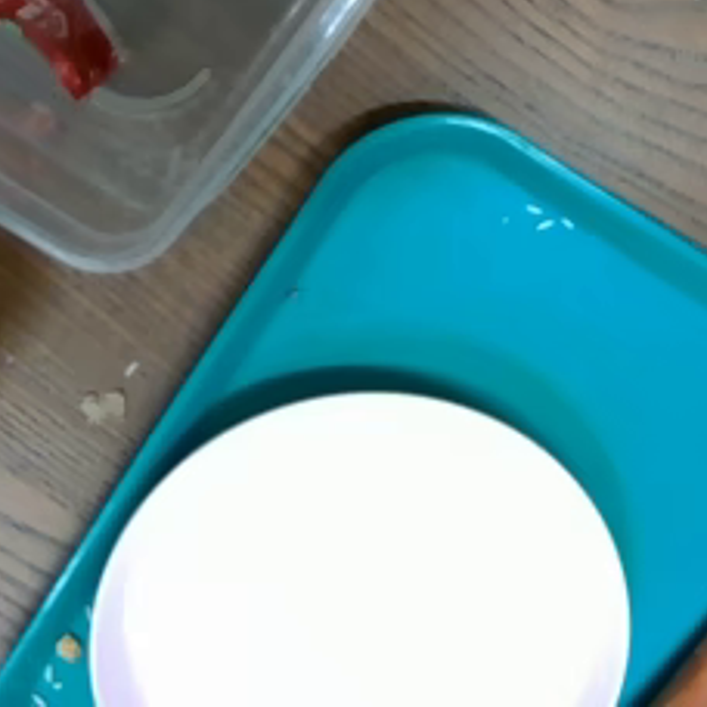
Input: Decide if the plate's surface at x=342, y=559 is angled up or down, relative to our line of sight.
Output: down
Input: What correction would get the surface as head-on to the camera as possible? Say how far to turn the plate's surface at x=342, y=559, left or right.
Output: turn it 1 degree left
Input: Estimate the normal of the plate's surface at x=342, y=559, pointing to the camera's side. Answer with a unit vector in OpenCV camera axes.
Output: x=0.02, y=0.33, z=-0.94
